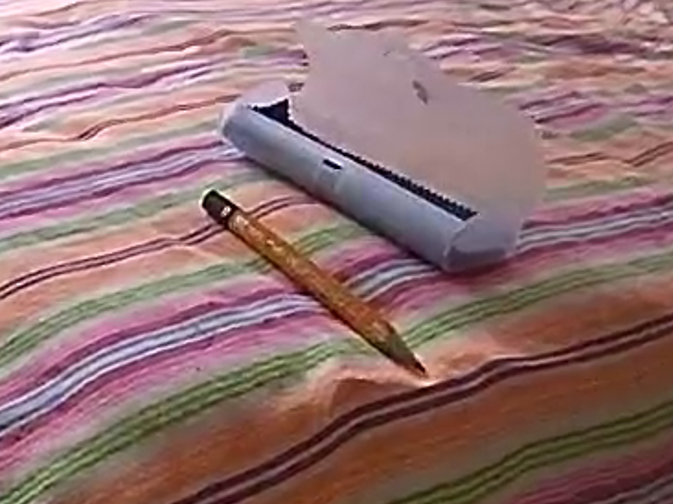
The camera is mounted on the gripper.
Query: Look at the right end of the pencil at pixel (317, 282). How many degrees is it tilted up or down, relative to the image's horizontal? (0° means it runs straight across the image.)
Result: down by 38°
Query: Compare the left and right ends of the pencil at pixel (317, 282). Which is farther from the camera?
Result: left
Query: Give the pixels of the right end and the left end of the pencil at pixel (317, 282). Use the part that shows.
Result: (426, 372) and (203, 198)
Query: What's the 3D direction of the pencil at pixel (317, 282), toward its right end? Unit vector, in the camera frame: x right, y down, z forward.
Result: (0.63, 0.40, -0.67)
